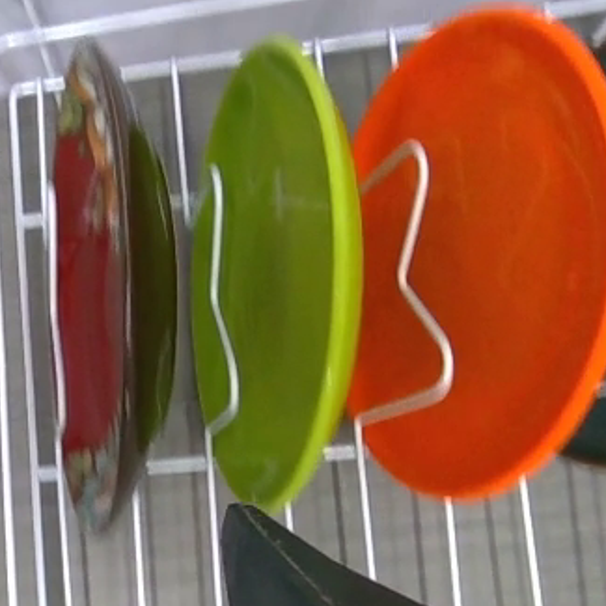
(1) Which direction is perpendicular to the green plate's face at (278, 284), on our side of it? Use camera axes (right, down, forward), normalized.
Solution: [-0.92, -0.01, -0.40]
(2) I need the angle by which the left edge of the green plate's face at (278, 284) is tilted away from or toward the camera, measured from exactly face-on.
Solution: 68° away
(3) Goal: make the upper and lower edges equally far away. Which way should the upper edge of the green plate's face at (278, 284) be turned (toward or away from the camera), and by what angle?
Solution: turn it 3° toward the camera
